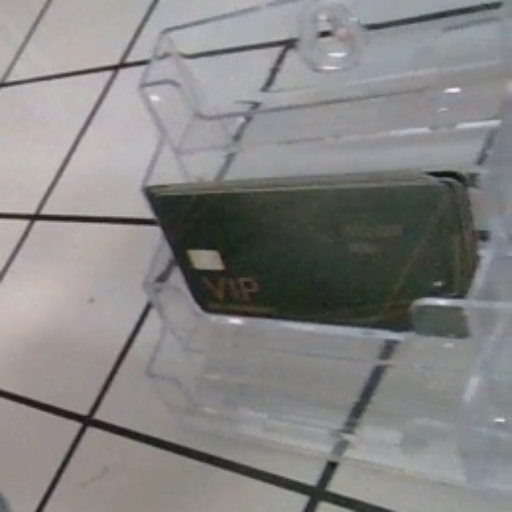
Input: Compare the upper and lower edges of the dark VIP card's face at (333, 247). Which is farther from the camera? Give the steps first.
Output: Normal (right, down, forward): (-0.43, 0.62, -0.65)
Result: lower
